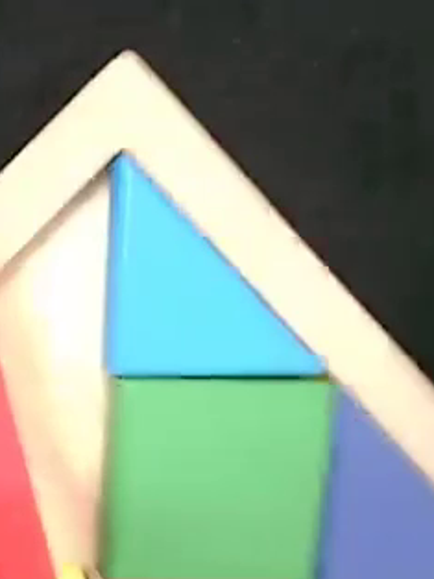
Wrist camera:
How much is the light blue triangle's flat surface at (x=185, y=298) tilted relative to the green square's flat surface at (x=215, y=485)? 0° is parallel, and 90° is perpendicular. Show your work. Normal (right, down, forward): (0.40, 0.05, -0.92)
Other normal: (0.37, 0.06, -0.93)
Result: 2°
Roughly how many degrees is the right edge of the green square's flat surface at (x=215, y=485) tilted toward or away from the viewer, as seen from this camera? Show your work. Normal (right, down, forward): (0.37, 0.06, -0.93)
Result: away from the viewer by 22°
